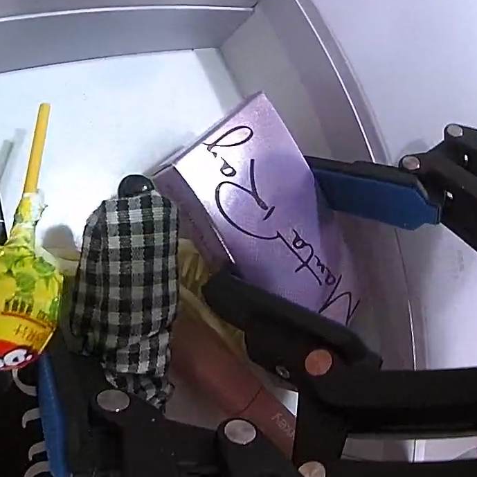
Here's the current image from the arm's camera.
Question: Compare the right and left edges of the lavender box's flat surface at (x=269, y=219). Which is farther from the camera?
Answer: the right edge

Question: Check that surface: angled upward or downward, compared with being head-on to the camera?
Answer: upward

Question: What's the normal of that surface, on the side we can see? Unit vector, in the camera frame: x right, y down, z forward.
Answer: (0.59, -0.08, -0.80)

